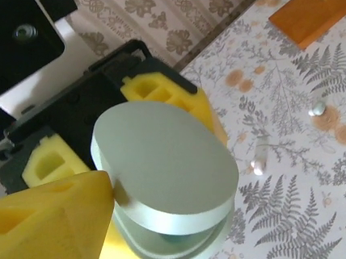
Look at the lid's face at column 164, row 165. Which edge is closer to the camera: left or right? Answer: The left edge
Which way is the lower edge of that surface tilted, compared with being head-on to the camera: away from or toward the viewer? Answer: Toward the viewer
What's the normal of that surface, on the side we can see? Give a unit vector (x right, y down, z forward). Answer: x=0.17, y=-0.69, z=-0.70
